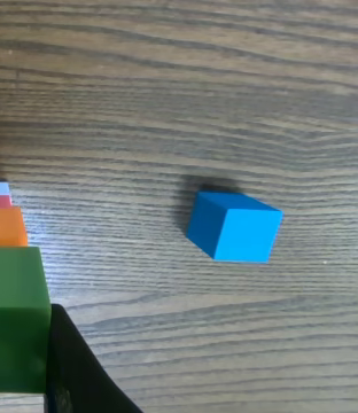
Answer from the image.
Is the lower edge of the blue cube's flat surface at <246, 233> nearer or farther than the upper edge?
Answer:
Farther.
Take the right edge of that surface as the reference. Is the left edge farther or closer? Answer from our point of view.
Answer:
Closer.
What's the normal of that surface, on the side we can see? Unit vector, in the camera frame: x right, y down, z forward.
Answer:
[0.42, 0.30, -0.86]
